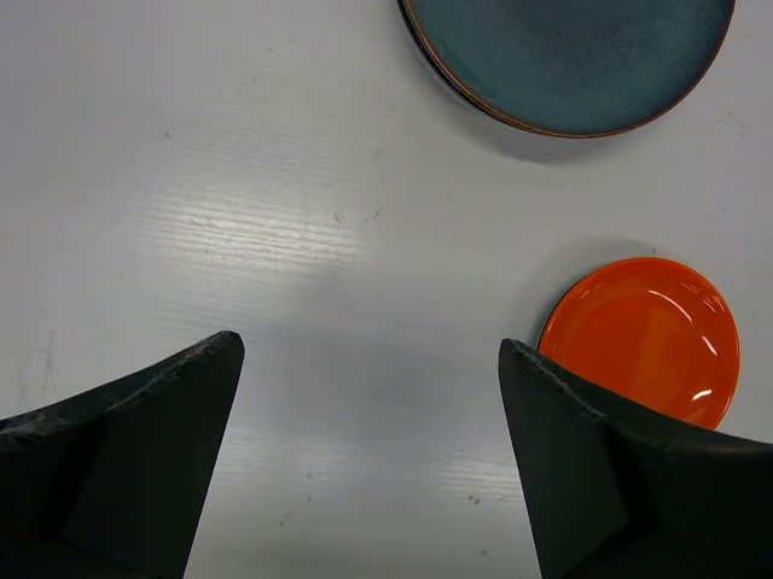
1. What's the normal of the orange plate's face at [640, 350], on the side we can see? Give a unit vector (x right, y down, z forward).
x=0.12, y=0.05, z=-0.99
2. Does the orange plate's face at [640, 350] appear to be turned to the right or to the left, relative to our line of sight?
right
